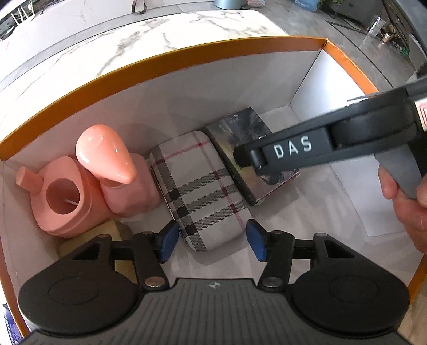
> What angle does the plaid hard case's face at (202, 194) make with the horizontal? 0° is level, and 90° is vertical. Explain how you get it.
Normal (right, down, forward): [0.10, -0.33, -0.94]
Up: [0.11, -0.37, -0.92]
Result: 2°.
